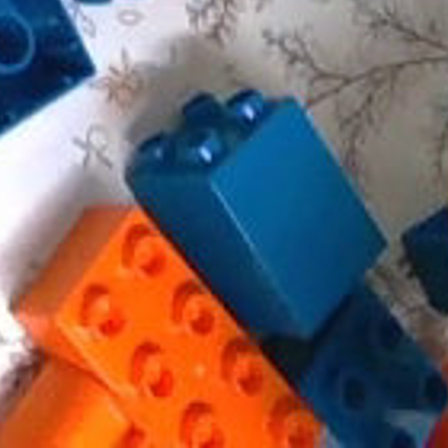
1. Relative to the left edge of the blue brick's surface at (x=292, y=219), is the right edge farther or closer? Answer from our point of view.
Farther.
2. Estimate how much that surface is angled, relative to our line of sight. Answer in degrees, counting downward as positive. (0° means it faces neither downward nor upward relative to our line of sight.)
-2
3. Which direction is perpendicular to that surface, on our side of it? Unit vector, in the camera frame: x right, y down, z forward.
[0.61, -0.01, -0.79]
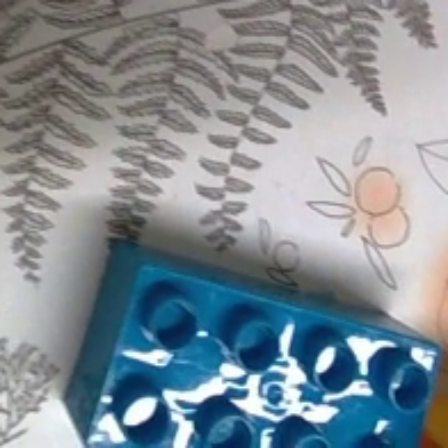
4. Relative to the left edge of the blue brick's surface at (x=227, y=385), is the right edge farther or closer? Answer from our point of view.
Farther.
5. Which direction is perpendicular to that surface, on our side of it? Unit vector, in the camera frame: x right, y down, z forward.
[0.33, 0.21, -0.92]
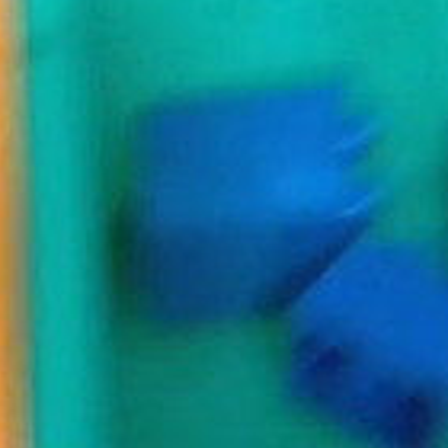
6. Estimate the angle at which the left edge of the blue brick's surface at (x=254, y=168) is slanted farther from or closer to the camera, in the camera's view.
0°.
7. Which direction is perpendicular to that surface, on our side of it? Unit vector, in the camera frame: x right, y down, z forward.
[-0.02, -0.55, -0.83]
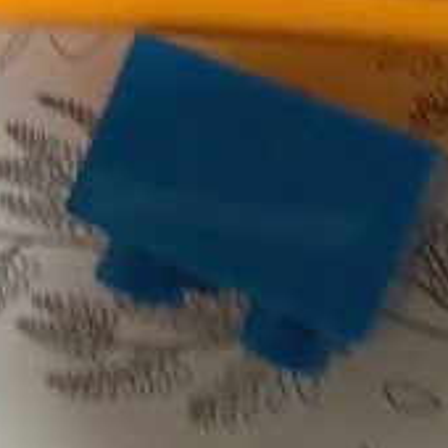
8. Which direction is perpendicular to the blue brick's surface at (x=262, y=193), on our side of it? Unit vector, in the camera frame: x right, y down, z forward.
[-0.25, 0.02, -0.97]
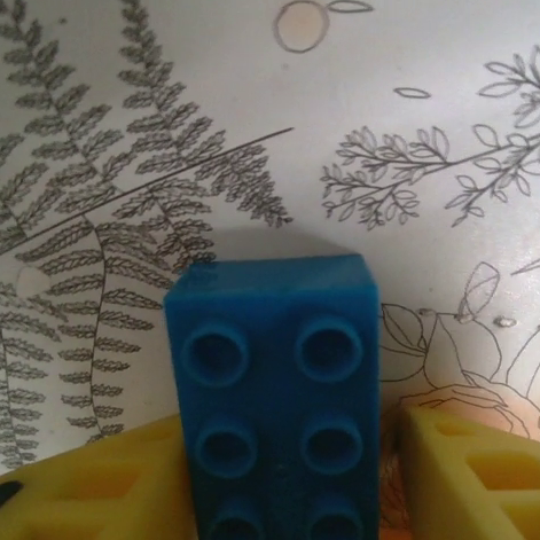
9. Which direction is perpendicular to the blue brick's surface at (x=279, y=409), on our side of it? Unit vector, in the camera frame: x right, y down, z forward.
[-0.05, 0.29, -0.95]
